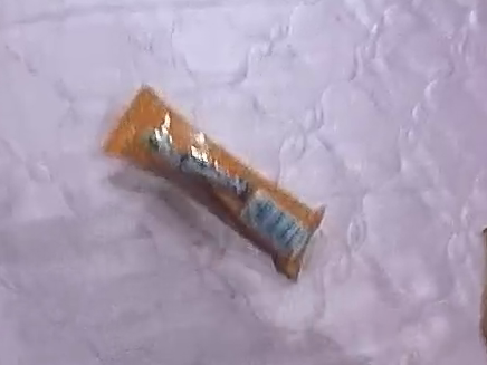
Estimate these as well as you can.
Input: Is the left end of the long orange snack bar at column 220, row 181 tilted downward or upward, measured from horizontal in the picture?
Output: up
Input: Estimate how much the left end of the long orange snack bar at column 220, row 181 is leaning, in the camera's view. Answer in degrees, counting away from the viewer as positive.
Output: 7
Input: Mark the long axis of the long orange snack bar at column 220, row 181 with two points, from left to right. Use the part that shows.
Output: column 124, row 110 and column 315, row 251
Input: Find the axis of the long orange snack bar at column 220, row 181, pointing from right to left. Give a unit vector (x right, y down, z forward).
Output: (-0.80, -0.59, 0.10)
